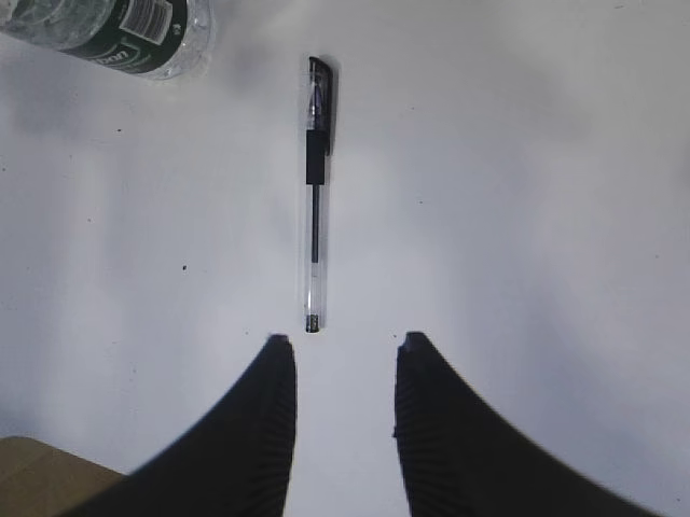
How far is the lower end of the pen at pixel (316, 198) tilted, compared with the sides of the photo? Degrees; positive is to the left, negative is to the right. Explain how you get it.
Ends: lower (312, 332); upper (319, 57)
Result: 1
